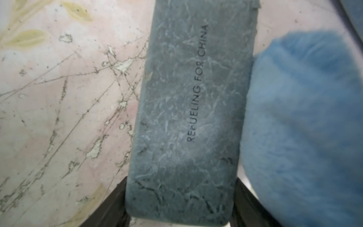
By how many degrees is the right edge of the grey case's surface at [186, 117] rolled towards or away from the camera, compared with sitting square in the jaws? 5° away
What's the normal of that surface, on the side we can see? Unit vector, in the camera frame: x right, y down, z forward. (0.10, -0.02, -0.99)
